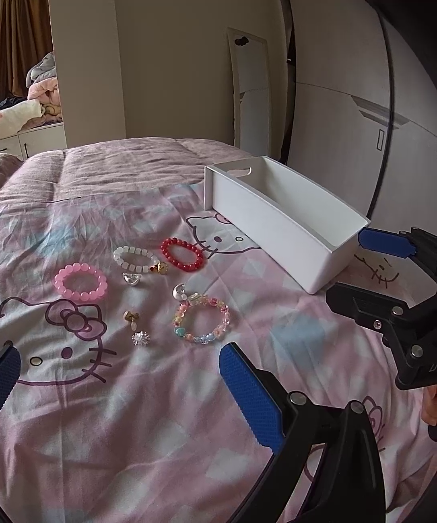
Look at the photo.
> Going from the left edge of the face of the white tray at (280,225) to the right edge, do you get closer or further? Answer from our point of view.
Closer.
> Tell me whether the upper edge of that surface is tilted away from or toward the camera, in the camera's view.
Toward.
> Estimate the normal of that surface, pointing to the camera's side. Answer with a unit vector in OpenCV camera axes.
(-0.81, 0.41, -0.41)
